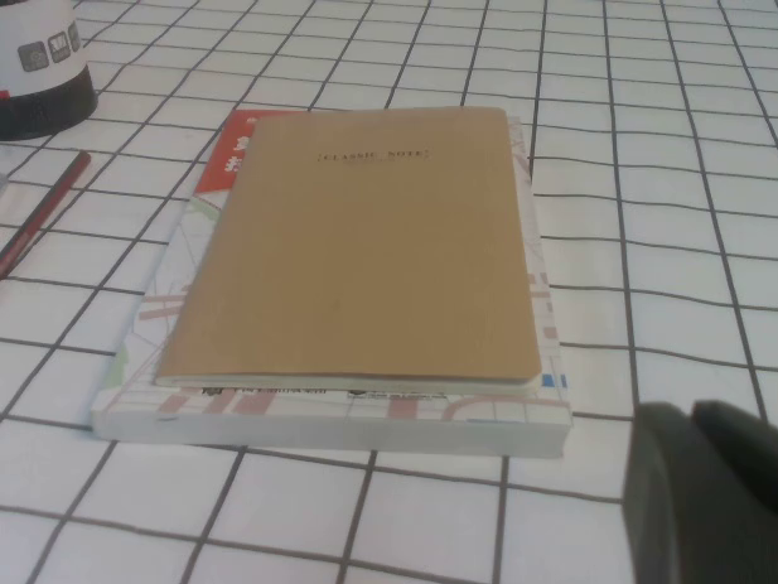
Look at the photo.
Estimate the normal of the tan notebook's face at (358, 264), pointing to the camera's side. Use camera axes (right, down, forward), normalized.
x=-0.04, y=-0.77, z=-0.64
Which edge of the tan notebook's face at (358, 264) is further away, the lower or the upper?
The upper edge.
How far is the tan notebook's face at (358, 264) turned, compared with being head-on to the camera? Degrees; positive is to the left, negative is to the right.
6
